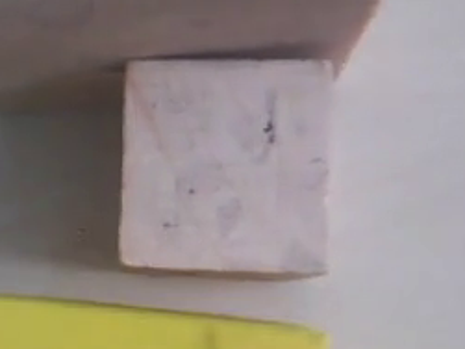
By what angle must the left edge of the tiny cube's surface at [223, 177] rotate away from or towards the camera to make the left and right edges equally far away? turn it 1° away from the camera
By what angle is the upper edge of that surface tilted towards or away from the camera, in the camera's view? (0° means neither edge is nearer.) 7° away
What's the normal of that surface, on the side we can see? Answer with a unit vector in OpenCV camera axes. [0.03, -0.13, -0.99]
